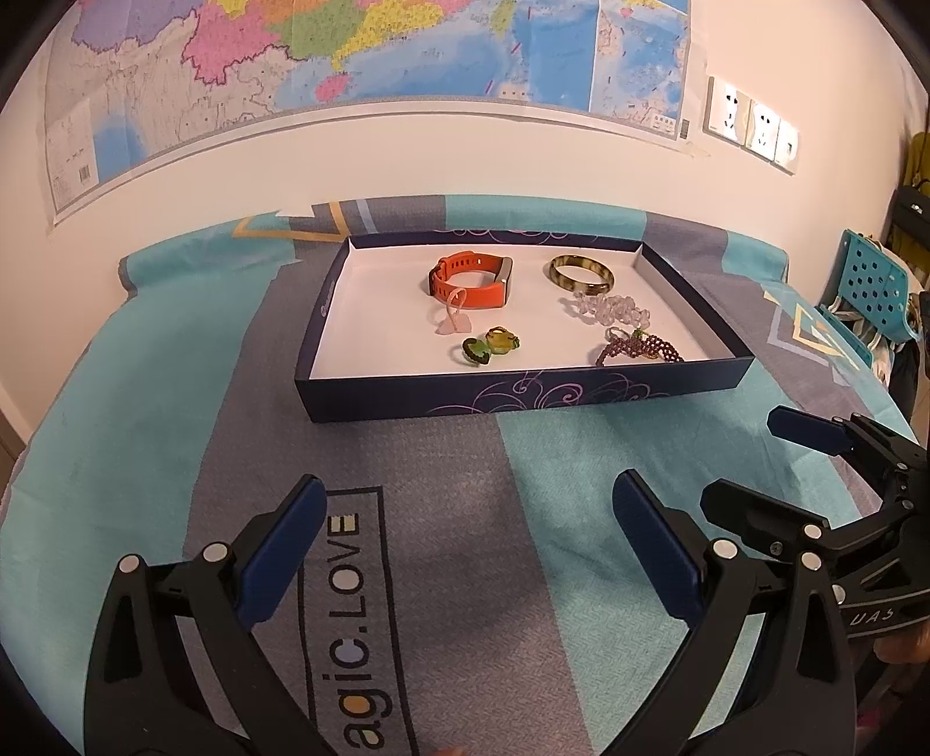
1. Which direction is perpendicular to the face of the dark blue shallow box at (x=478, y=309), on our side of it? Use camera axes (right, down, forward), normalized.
(0.05, -0.70, -0.71)
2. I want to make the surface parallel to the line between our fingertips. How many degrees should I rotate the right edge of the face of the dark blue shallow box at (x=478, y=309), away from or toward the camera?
turn it toward the camera by 2°
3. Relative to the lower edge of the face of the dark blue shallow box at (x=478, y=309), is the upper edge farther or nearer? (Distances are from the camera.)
farther
